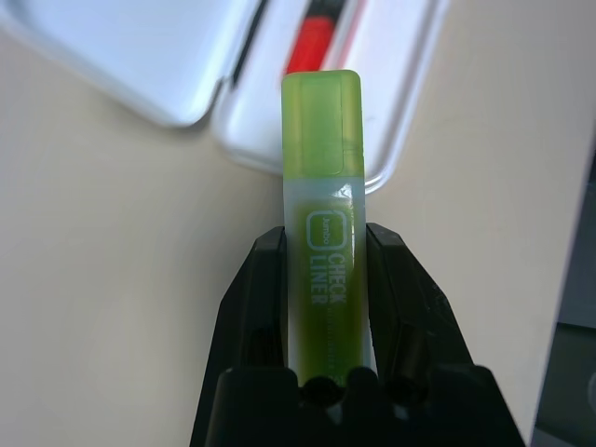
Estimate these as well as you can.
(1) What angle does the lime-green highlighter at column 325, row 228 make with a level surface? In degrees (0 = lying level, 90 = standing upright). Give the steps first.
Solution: Ends: lower column 328, row 385; upper column 322, row 71
Axis, upper to lower (right, down, forward): [0.02, 1.00, -0.04]
Up: [-0.07, -0.16, -0.98]
Result: 7 degrees
